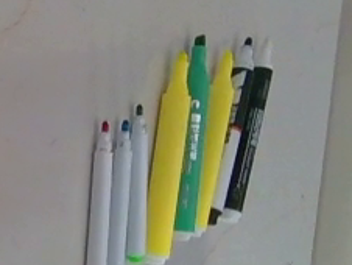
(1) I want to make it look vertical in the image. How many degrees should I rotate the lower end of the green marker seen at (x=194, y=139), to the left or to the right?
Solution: turn it 5 deg right
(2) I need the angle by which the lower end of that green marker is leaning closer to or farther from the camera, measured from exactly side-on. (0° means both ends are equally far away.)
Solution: 5 deg closer
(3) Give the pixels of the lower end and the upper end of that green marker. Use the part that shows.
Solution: (x=185, y=240) and (x=203, y=36)
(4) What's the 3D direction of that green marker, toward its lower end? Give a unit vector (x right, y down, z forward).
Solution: (-0.07, 0.99, -0.09)
